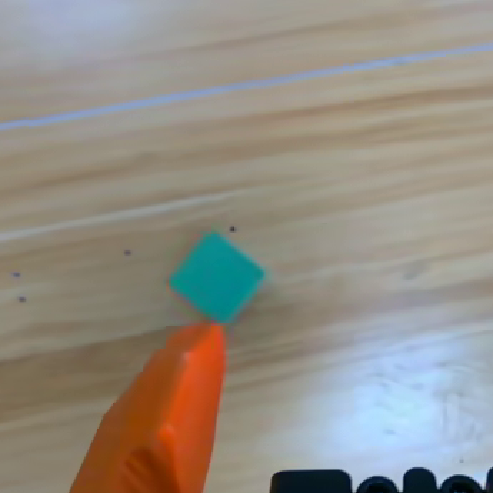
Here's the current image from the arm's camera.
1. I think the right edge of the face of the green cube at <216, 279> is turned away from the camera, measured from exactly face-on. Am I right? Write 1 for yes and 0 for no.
0
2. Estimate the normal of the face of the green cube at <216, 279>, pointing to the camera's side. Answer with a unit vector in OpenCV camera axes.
(-0.10, -0.12, -0.99)
